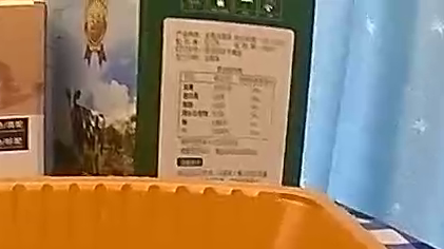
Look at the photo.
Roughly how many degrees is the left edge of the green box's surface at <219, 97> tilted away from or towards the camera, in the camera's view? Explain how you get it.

Normal (right, down, forward): (0.45, 0.13, -0.89)
Result: Towards by 27 deg.

